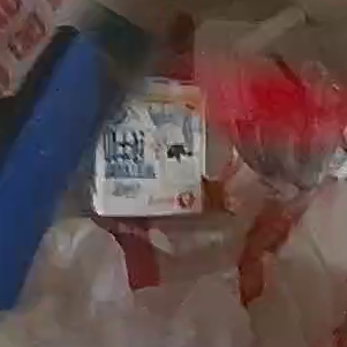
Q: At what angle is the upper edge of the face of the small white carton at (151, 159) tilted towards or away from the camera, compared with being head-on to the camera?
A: 2 degrees towards.
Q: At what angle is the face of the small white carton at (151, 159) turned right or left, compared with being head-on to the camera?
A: 10 degrees right.
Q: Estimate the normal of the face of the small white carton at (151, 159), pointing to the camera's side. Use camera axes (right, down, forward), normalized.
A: [0.21, 0.05, -0.98]
